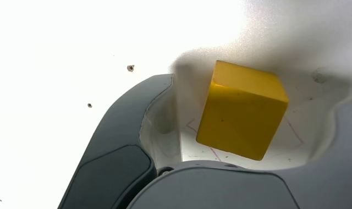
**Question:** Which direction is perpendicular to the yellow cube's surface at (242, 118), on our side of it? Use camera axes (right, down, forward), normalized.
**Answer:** (-0.23, 0.43, -0.88)

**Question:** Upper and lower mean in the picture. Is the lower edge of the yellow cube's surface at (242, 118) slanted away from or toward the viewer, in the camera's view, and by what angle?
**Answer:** 29° away from the viewer

